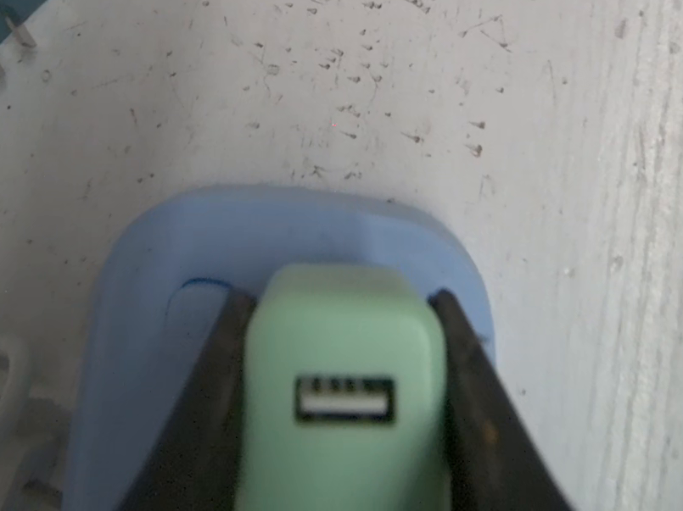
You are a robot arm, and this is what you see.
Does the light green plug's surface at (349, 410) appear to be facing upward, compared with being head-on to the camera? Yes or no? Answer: no
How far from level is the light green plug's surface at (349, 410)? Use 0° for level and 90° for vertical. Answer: 11 degrees
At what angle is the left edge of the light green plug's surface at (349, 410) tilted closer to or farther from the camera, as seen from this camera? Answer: 4 degrees closer to the camera
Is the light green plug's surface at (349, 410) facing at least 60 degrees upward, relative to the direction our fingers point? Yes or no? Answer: no
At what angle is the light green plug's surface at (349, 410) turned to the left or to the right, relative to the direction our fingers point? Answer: 3 degrees to the right
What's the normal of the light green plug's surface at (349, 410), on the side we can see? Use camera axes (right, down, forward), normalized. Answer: (0.05, 0.24, -0.97)
